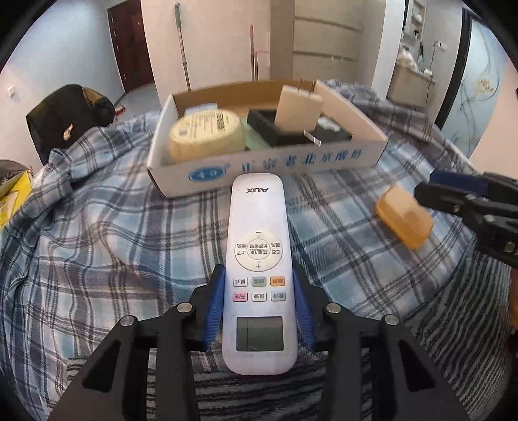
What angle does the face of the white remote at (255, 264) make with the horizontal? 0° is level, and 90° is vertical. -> 3 degrees
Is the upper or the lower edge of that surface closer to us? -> lower
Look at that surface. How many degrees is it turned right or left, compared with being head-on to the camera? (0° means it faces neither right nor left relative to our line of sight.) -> left by 4 degrees
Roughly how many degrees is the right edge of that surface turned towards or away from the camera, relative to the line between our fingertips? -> towards by 4 degrees
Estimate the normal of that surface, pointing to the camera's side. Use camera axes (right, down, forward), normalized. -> (-0.05, -0.63, -0.78)
